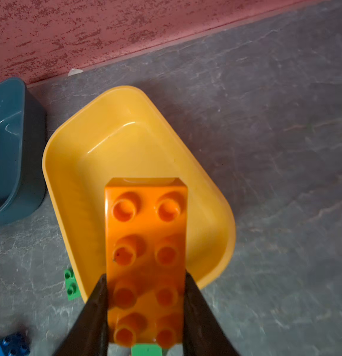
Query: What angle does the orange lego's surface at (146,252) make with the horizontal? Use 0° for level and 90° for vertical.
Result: 30°
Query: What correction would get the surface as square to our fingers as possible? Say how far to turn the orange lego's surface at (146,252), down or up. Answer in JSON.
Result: {"turn": "down", "degrees": 22}
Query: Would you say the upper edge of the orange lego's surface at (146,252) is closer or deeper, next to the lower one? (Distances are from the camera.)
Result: closer
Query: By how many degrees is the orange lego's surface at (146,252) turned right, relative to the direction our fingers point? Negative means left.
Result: -2
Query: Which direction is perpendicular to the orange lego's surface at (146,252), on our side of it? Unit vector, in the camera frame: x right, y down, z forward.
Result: (0.12, 0.11, -0.99)
